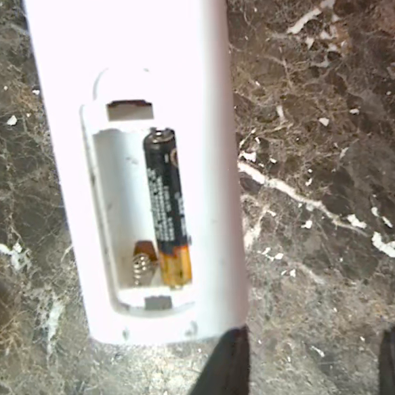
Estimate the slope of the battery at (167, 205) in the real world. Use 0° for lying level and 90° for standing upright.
32 deg
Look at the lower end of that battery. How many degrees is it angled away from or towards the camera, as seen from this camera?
26 deg away from the camera
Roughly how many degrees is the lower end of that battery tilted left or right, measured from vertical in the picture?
8 deg right
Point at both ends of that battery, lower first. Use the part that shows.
(179, 287) and (156, 128)
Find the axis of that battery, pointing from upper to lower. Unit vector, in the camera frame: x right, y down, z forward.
[0.14, 0.89, 0.42]
